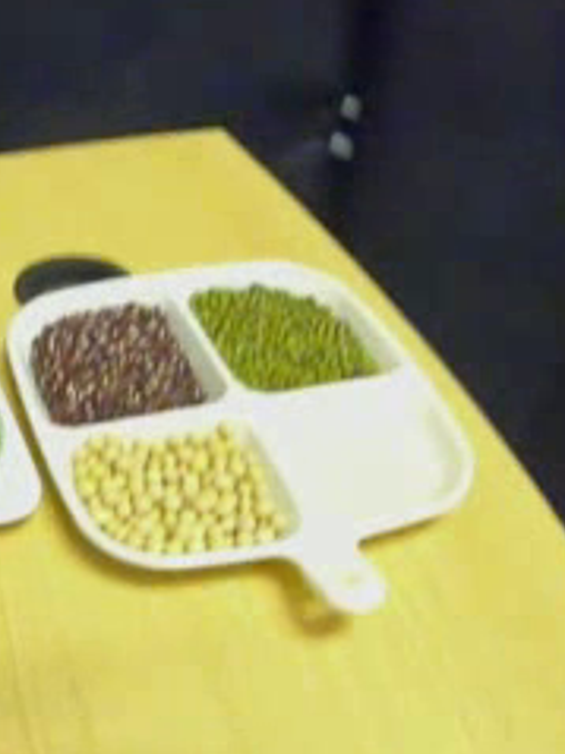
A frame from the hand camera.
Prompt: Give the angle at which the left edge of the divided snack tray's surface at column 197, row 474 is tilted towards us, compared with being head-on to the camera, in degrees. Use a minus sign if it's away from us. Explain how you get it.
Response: Normal (right, down, forward): x=0.12, y=-0.74, z=-0.66
Result: 6

